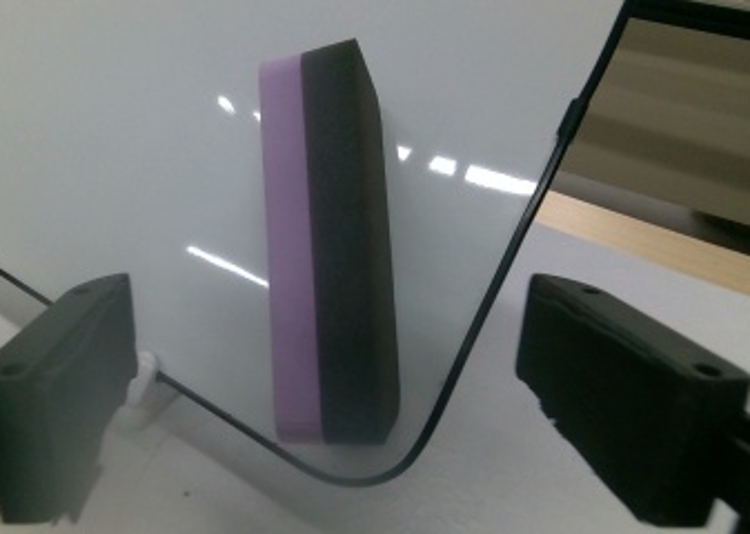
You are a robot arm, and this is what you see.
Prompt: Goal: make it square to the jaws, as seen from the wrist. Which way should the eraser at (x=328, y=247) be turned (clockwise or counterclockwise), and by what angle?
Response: turn it CW by 3 degrees

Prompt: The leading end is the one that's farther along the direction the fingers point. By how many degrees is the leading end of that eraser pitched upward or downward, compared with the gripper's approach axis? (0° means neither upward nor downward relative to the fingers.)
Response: up by 65 degrees

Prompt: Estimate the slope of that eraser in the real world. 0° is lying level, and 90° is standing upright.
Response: 41 degrees

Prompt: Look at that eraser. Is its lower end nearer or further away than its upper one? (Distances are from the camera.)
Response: nearer

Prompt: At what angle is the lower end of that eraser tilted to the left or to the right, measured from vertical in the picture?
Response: right by 3 degrees

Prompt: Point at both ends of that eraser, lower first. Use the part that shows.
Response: (x=338, y=444) and (x=317, y=44)

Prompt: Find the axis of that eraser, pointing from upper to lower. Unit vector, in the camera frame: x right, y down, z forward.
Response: [0.06, 0.99, -0.12]

